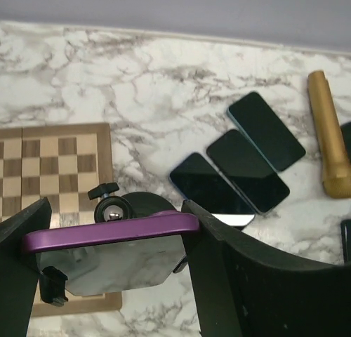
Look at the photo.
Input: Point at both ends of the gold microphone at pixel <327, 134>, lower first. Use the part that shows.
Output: <338, 198> and <316, 70>
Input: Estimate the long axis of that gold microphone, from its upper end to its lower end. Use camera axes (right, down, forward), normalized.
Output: [-0.01, 0.95, -0.32]
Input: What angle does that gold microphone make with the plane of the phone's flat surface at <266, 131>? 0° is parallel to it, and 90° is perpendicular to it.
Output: 5°
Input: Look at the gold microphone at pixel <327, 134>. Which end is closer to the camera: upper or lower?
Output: lower
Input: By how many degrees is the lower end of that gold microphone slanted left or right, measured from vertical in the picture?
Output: 10° right
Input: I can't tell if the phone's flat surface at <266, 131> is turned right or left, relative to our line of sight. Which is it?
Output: right
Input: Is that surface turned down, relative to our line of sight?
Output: no
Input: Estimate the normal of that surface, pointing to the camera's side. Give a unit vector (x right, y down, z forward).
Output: [0.18, -0.24, -0.95]
